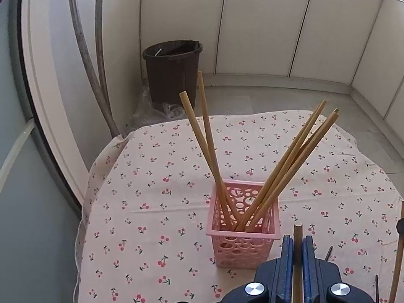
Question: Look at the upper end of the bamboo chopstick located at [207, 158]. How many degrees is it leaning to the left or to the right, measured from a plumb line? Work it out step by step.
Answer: Ends: upper [184, 91]; lower [235, 225]
Axis, lower to upper (right, down, forward): (-0.37, -0.92, -0.15)
Up: (-0.06, -0.75, -0.65)
Result: 21° to the left

